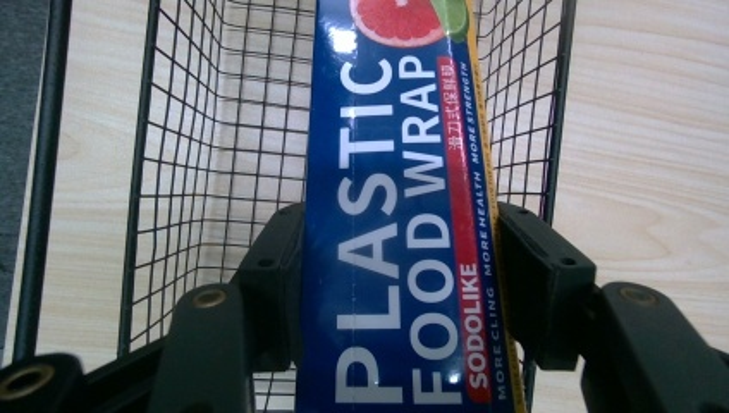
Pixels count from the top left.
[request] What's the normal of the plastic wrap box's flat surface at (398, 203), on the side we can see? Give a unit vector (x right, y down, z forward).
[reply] x=0.02, y=-0.25, z=-0.97
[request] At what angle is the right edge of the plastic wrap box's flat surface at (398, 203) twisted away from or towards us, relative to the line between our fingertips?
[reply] 1 degree away
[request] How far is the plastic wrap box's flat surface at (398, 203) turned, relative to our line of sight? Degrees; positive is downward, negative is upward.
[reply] -15
